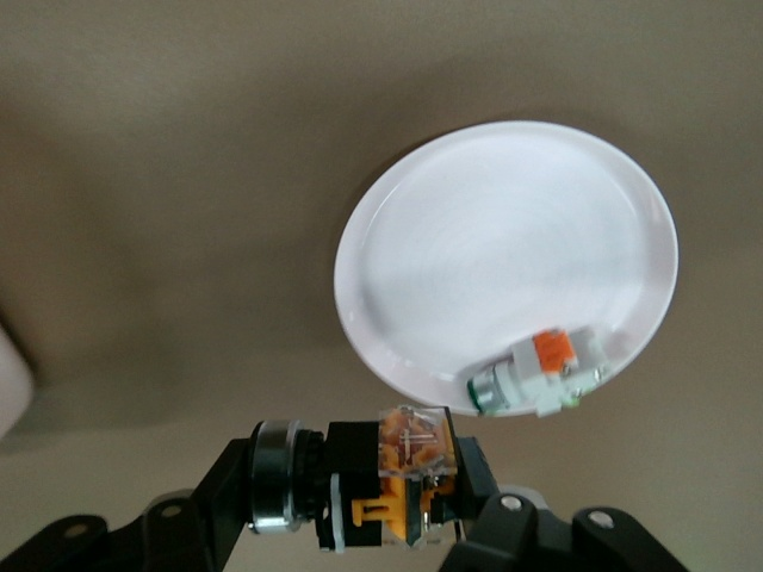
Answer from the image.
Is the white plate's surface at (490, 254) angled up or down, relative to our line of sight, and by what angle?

27° down

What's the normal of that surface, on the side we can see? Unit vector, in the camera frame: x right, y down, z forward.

x=-0.08, y=0.51, z=-0.86

